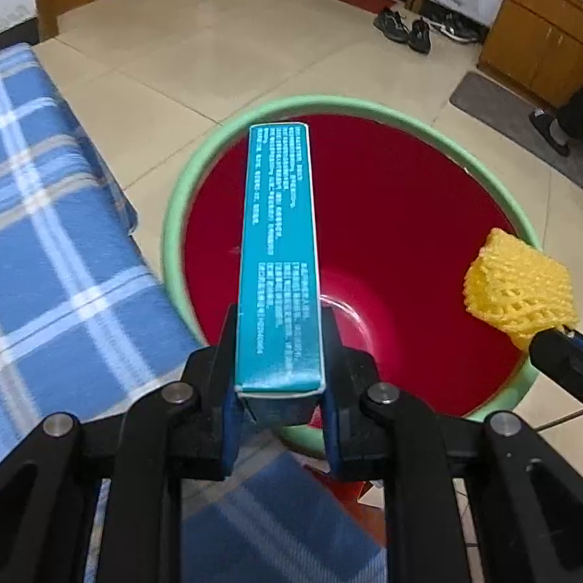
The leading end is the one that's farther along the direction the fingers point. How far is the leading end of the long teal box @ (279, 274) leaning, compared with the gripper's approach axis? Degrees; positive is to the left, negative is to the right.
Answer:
1
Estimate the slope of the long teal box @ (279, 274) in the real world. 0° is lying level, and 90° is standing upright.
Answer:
1°
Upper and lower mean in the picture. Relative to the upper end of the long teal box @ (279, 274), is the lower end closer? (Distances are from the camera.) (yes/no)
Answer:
yes
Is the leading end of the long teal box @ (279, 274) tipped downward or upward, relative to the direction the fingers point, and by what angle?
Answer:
up by 37°
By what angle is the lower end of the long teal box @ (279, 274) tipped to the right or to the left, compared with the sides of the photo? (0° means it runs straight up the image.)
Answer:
0°
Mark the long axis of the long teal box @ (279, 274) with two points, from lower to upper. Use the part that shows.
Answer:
(281, 425) and (279, 122)
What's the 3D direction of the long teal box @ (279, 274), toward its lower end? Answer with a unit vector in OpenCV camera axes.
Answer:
(0.02, 0.89, -0.45)
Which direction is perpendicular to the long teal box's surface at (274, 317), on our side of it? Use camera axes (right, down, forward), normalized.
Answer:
(0.00, -0.43, -0.90)
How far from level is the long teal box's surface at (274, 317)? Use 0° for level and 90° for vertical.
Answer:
10°
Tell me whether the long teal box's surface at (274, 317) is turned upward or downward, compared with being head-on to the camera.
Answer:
up
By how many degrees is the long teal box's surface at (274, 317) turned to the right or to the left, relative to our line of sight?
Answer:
left by 2°
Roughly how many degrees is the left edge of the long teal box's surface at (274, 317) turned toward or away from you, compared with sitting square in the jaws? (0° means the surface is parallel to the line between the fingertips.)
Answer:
away by 2°
